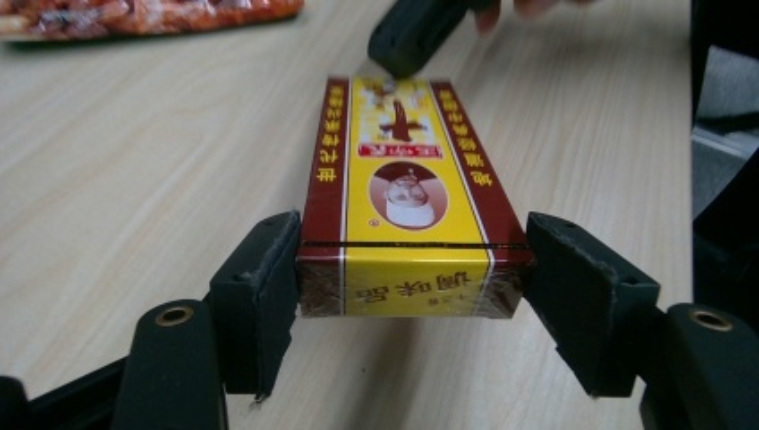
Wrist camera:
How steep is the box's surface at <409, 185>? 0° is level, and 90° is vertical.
20°.
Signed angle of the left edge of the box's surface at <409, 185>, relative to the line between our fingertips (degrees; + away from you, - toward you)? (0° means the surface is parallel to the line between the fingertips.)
-3
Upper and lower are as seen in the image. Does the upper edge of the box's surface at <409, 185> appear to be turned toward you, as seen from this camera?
No.
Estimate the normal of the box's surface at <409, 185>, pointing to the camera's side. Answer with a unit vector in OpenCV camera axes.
[0.05, -0.77, -0.64]
